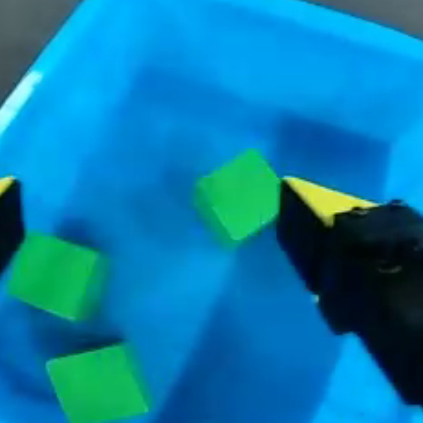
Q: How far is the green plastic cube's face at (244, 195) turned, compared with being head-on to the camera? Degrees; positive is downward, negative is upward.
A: -10
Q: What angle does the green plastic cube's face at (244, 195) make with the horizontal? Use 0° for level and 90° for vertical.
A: 7 deg
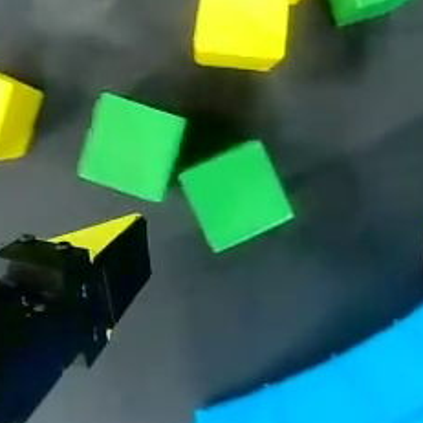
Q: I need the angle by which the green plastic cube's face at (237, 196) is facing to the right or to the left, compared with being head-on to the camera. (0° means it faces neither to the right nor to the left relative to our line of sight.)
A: 4 deg right
